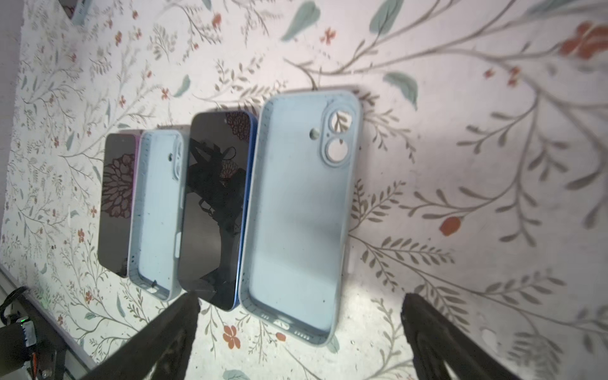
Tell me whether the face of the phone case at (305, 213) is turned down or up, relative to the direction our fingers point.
up

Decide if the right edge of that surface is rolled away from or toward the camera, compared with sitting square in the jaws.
toward

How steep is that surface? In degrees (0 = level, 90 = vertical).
0 deg

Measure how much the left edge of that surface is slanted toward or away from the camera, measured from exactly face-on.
away by 24 deg

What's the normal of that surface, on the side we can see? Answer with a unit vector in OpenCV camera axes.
x=-0.42, y=-0.02, z=-0.91

